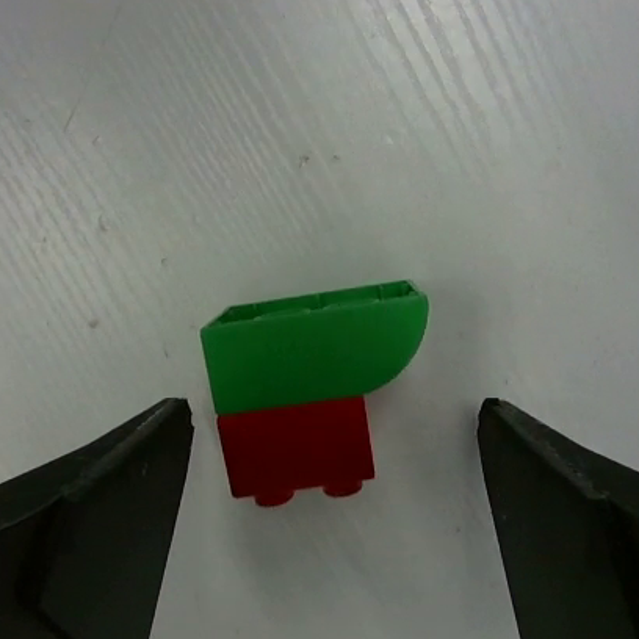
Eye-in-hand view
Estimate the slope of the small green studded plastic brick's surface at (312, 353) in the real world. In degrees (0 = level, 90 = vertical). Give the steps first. Normal (right, down, forward): x=-0.04, y=0.21, z=-0.98
Up: x=-0.03, y=0.17, z=-0.99
Result: 3°.
